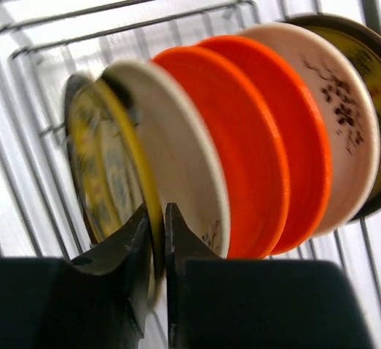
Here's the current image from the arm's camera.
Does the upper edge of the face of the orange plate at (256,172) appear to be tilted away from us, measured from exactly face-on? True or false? False
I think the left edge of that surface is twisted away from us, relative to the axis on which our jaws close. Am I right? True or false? True
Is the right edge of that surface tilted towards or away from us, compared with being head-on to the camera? Towards
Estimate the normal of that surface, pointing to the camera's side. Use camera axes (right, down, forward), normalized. [-0.71, 0.24, -0.66]
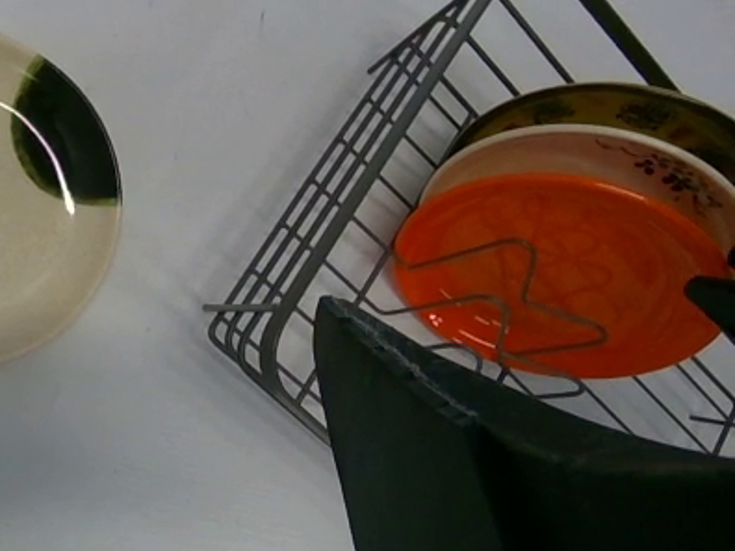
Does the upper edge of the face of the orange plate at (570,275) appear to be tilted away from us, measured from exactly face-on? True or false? False
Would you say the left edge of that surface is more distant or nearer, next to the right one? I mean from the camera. More distant
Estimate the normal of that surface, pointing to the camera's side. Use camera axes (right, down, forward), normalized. [-0.28, 0.67, -0.69]
